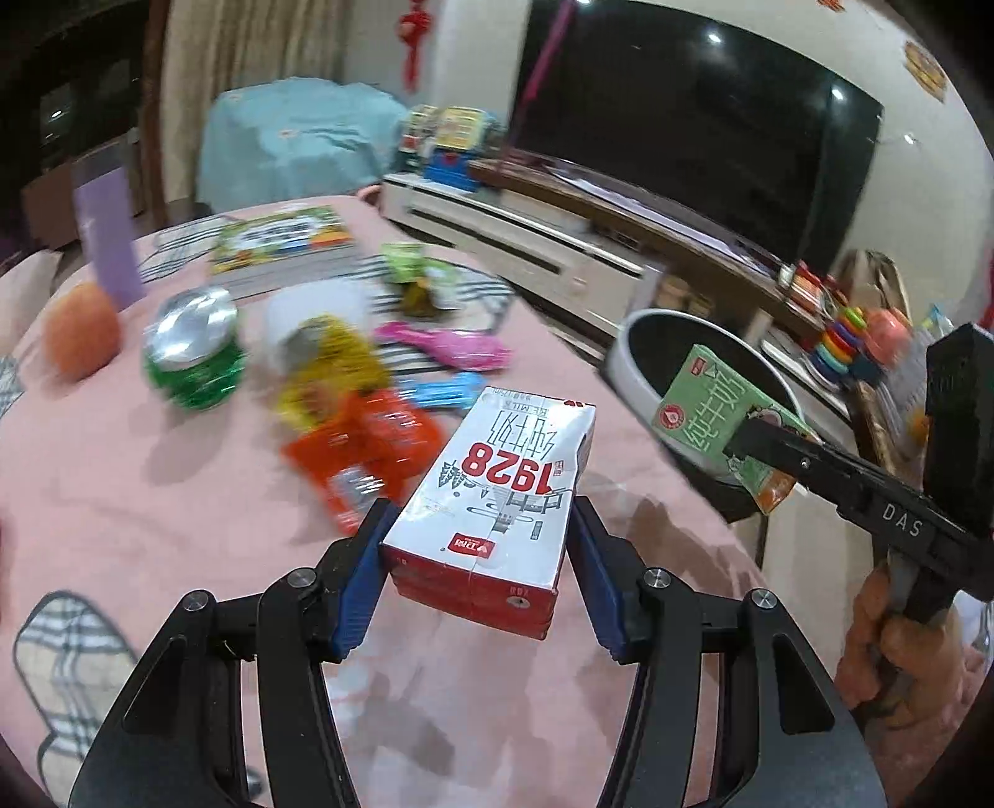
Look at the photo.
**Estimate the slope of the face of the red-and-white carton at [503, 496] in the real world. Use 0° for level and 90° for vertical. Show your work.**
Normal (right, down, forward): (0.01, -0.82, -0.57)
Up: (0.17, -0.70, -0.69)
Result: 13 degrees

